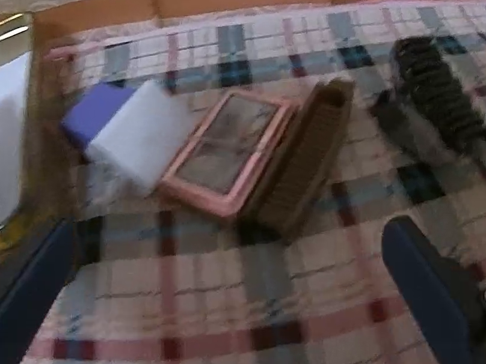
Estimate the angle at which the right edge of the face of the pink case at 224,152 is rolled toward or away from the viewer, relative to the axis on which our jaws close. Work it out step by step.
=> Normal (right, down, forward): (-0.09, -0.56, -0.82)
Line between the fingertips: (1.00, 0.00, 0.05)
Result: toward by 8°
